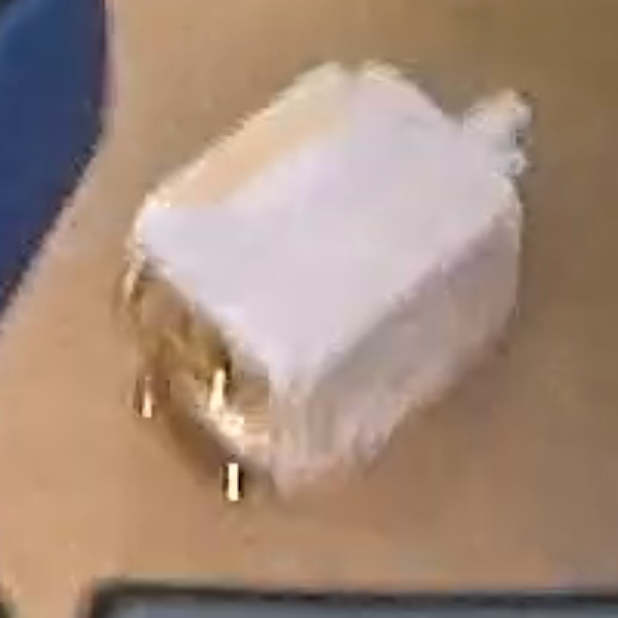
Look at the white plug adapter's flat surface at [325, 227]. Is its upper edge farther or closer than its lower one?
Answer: farther
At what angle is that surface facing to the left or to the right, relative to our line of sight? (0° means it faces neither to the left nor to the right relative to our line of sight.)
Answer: 0 deg
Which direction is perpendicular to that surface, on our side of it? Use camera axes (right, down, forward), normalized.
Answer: x=-0.01, y=-0.40, z=-0.92
